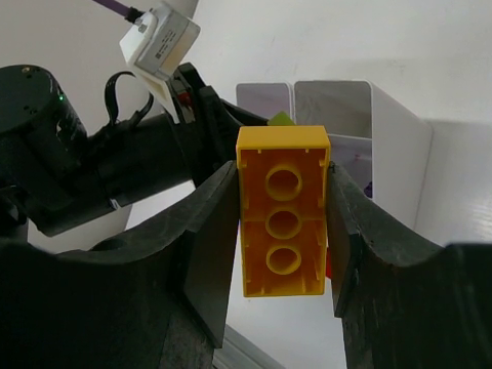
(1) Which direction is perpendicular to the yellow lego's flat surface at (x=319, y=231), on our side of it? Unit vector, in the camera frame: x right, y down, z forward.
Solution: [-0.08, 0.45, -0.89]
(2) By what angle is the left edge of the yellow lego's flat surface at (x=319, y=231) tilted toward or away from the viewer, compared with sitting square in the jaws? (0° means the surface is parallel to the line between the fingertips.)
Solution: 3° toward
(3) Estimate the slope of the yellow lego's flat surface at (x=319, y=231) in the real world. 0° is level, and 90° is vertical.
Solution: 57°
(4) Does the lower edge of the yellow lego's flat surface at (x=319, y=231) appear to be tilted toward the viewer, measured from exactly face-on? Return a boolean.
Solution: false
